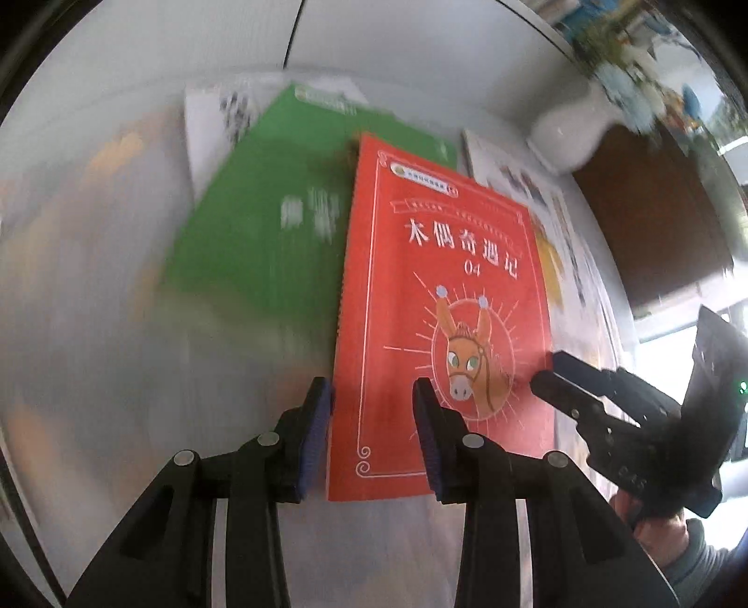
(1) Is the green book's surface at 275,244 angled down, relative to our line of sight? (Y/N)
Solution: N
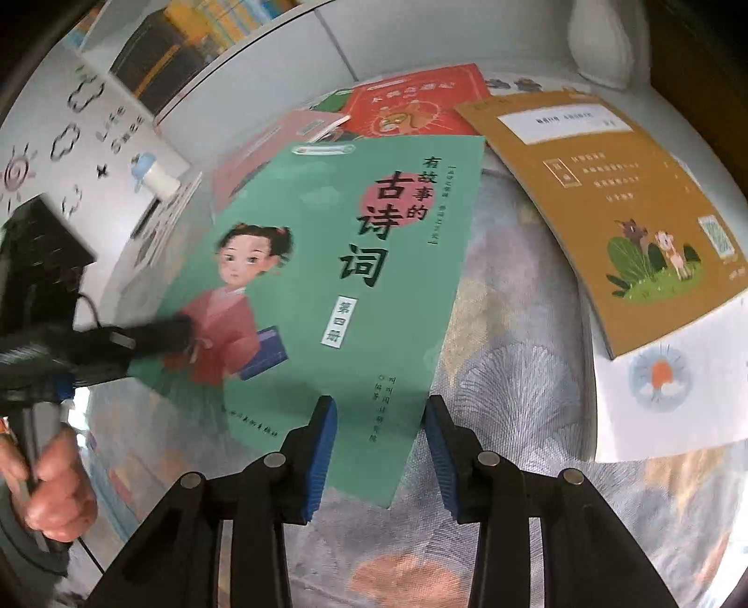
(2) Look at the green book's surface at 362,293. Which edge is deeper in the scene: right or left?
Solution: the left edge
